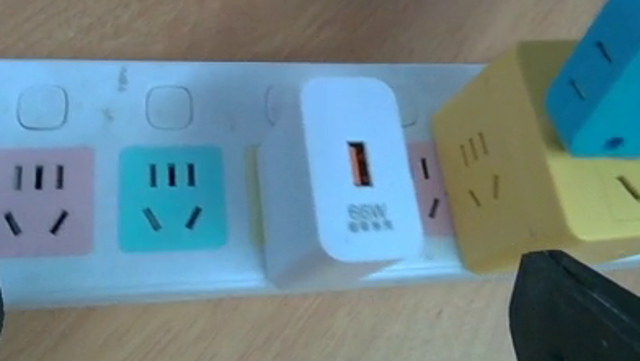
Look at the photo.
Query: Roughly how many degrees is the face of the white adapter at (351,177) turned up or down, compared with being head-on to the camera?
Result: up by 17 degrees
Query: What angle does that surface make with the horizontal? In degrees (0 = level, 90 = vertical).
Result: 2 degrees
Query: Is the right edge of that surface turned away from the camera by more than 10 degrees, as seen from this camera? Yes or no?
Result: yes
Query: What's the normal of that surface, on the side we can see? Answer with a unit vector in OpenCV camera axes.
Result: (0.26, -0.27, -0.93)
